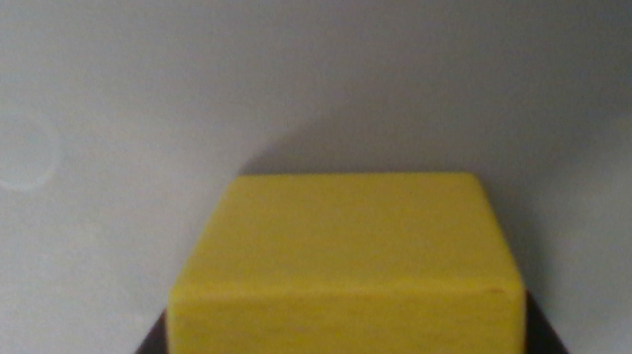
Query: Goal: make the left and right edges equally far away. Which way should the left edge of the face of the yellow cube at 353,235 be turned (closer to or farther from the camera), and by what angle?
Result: Turn it closer to the camera by 2°.
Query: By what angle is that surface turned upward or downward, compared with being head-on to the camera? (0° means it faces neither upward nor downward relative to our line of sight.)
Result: Up by 68°.
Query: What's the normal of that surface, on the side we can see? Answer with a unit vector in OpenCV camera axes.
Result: (-0.02, -0.95, -0.31)
